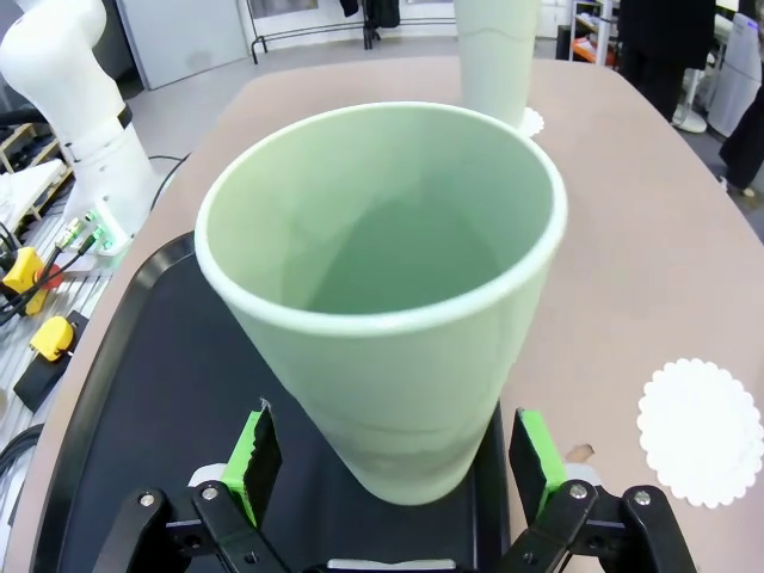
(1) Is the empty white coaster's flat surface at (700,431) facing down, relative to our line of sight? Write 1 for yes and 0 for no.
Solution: 0
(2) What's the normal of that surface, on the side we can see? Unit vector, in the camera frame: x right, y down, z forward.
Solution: x=-0.10, y=-0.67, z=-0.73
